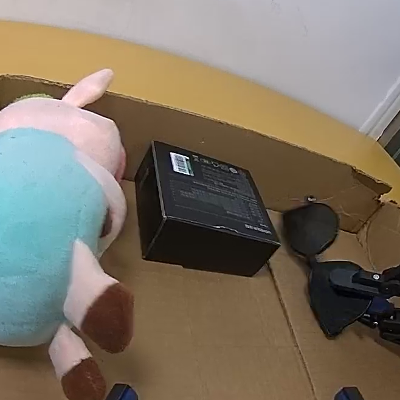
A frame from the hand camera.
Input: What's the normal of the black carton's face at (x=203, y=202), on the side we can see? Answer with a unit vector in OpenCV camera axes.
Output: (0.43, -0.71, -0.56)
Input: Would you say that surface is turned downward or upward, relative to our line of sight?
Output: Upward.
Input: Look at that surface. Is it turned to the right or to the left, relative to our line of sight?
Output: To the right.
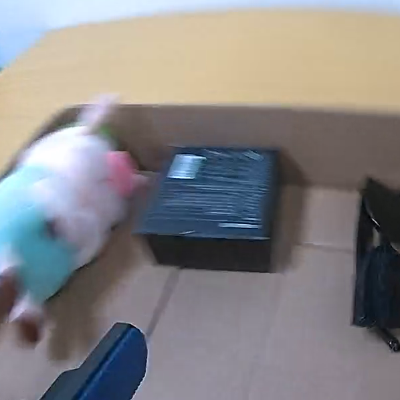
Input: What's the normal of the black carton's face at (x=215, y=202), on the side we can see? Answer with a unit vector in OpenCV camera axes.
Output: (-0.21, -0.66, -0.73)
